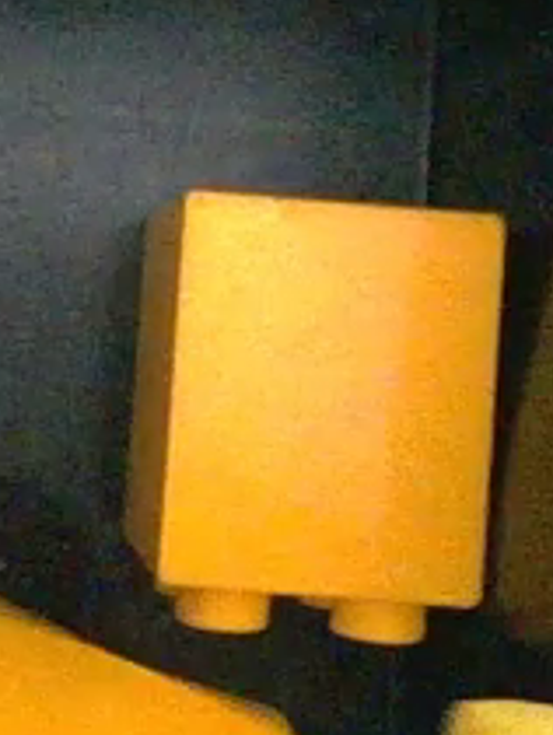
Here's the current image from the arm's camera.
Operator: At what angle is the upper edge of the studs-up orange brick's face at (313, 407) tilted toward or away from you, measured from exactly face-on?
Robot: 4 deg toward
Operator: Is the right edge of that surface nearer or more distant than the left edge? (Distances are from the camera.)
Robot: More distant
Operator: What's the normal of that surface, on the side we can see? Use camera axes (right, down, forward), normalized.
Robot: [0.21, 0.04, -0.98]
